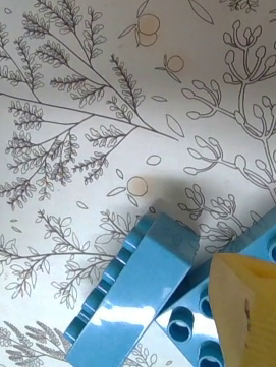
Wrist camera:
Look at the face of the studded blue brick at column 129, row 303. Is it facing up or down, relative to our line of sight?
Down.
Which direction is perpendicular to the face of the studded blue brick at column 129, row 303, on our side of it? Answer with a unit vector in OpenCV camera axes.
[-0.23, 0.20, -0.95]
